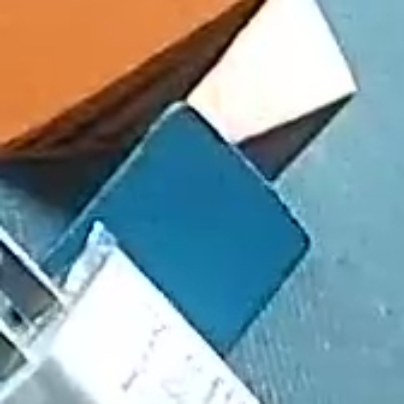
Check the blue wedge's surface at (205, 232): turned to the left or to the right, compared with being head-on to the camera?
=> to the right
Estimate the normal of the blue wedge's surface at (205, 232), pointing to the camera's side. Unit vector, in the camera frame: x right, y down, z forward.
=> [0.26, -0.12, -0.96]
